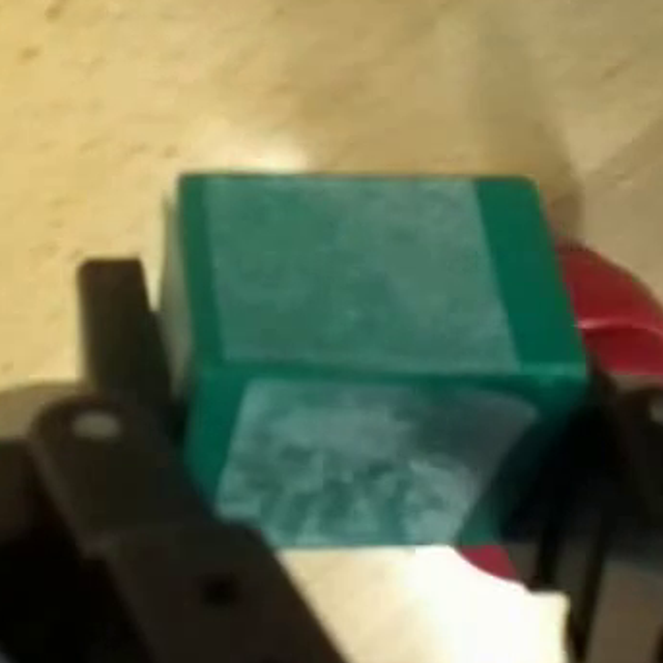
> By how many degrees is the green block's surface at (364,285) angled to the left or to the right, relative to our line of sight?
To the right by 11°
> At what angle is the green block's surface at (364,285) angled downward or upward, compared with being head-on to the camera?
Upward by 43°
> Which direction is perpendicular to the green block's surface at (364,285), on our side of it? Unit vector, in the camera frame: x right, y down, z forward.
x=0.13, y=-0.65, z=-0.75
